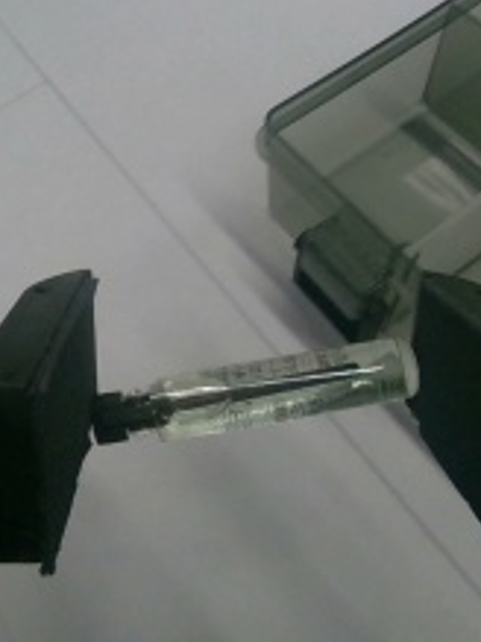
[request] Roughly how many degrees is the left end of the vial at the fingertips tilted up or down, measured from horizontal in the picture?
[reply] Down by 11 degrees.
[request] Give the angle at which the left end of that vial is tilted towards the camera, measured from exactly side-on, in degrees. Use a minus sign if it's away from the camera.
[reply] 7
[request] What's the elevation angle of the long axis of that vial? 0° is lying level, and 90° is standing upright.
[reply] 4 degrees.
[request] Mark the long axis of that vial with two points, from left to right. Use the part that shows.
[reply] x=96, y=425 and x=416, y=365
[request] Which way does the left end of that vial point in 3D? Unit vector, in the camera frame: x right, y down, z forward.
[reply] (-0.98, 0.18, -0.12)
